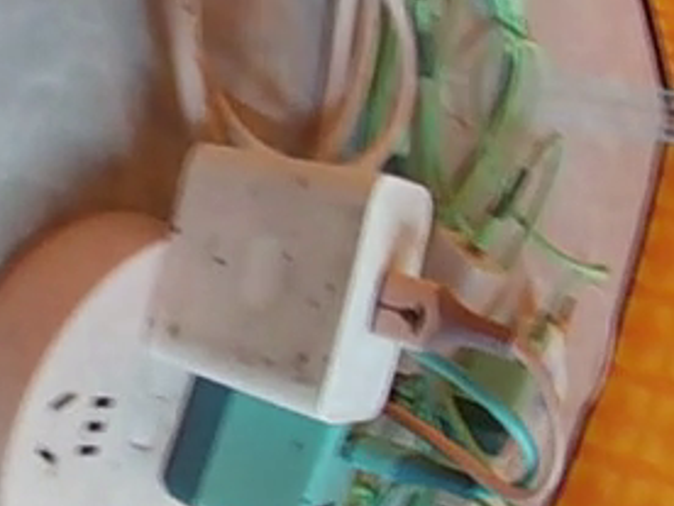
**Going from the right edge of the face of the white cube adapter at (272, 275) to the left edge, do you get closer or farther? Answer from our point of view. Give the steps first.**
Normal (right, down, forward): [-0.52, -0.12, -0.85]
Result: farther

